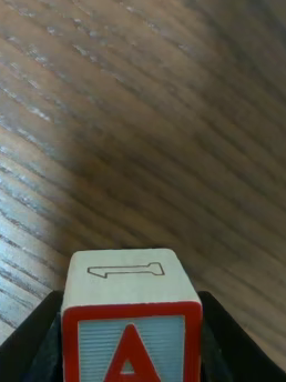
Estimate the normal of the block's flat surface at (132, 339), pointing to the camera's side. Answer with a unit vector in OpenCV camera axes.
(0.13, 0.10, -0.99)
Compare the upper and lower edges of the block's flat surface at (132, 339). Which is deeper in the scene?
the lower edge
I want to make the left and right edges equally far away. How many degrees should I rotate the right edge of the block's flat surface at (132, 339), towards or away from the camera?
turn it 7 degrees towards the camera
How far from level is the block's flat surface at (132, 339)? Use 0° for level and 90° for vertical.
7 degrees
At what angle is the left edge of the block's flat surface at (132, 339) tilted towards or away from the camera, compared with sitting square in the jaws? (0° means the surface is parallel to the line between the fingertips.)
5 degrees towards the camera
